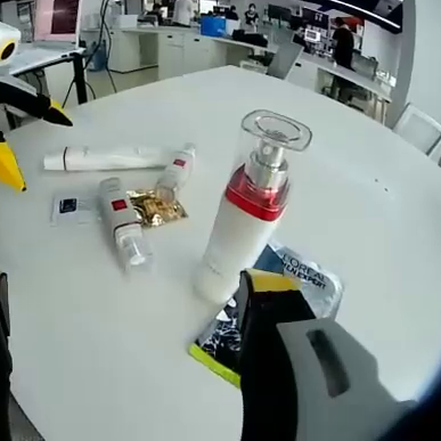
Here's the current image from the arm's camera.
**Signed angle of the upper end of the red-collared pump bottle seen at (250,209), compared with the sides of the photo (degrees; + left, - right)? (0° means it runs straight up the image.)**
-22

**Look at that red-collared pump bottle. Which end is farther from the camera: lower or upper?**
The lower end.

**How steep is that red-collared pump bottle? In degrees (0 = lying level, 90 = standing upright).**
83°.

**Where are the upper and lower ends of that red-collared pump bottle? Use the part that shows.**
(281,114) and (206,298)

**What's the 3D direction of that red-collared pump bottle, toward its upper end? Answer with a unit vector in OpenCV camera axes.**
x=0.26, y=-0.74, z=-0.63

